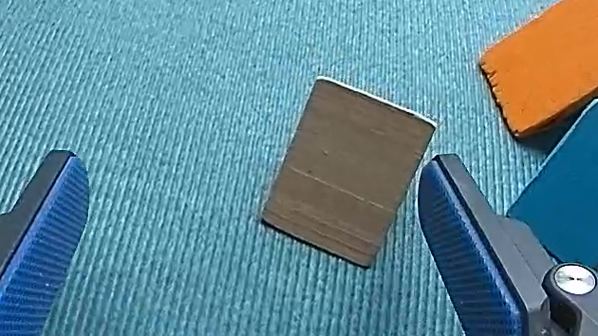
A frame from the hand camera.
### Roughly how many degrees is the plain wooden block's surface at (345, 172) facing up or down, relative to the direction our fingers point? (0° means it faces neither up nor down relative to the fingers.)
up by 15 degrees

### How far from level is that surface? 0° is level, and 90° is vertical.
45 degrees

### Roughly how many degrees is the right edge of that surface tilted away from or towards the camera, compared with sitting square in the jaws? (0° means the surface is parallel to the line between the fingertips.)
towards by 19 degrees

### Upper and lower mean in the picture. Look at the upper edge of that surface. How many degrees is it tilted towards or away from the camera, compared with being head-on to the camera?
towards by 17 degrees

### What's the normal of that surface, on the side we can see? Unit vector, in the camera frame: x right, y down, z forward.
[-0.24, 0.27, -0.93]

